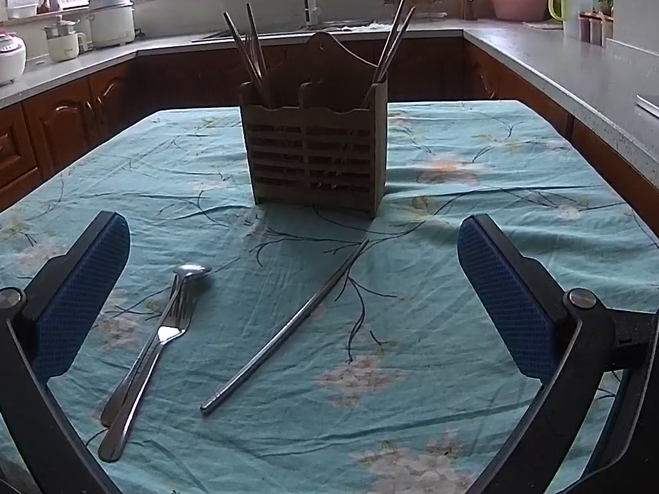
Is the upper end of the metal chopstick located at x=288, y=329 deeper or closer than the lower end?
deeper
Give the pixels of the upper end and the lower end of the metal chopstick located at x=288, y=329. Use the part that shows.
x=368, y=238 and x=201, y=412
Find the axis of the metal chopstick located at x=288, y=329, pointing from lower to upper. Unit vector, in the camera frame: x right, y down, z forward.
x=0.50, y=-0.53, z=0.68
